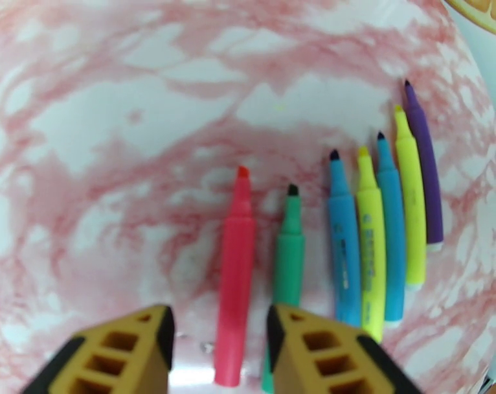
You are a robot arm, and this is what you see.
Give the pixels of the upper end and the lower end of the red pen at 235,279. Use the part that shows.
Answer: 245,166 and 223,386
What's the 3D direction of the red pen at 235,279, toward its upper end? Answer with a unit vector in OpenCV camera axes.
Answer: x=0.08, y=-0.99, z=0.15
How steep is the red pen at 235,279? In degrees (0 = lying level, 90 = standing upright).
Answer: 2 degrees
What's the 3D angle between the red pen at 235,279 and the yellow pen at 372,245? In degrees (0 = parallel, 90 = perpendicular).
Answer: 9 degrees
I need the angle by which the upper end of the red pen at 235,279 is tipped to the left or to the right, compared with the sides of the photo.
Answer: right by 6 degrees
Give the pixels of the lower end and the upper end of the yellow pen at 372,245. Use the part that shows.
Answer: 369,342 and 361,146
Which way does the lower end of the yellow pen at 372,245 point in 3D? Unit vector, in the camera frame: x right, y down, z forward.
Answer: x=0.08, y=0.99, z=-0.11
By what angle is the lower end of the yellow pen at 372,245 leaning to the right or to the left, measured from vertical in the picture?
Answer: right by 2 degrees
